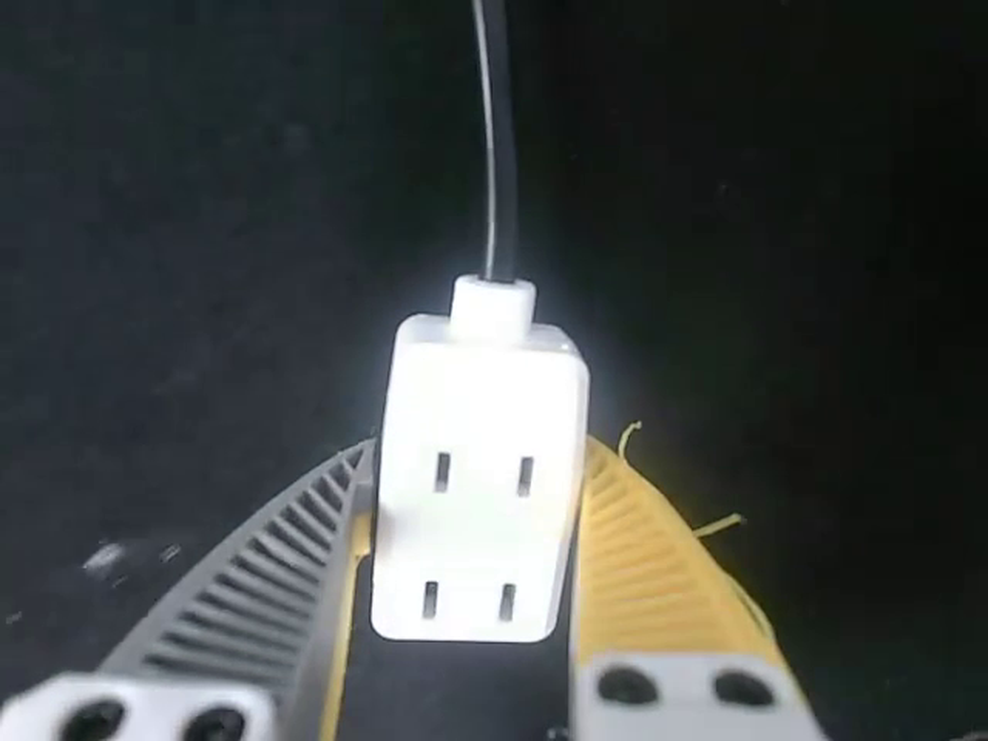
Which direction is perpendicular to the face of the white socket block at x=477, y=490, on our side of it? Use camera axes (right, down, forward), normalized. (0.05, 0.26, -0.96)
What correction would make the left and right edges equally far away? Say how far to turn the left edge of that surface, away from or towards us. Turn it 2 degrees away from us.
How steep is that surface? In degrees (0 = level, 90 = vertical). 8 degrees.
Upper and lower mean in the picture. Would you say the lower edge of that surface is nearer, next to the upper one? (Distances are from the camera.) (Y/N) N
